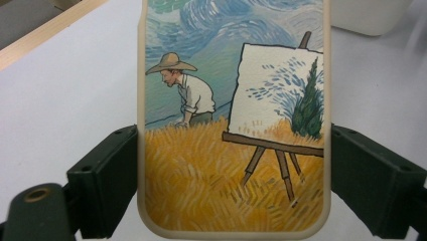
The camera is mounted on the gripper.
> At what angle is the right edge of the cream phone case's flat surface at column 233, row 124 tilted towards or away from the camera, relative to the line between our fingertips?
0 degrees.
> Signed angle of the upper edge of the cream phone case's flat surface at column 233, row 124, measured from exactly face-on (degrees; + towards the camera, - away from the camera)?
0
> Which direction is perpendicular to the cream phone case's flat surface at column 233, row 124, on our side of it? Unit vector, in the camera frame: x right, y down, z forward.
x=0.00, y=-0.02, z=-1.00
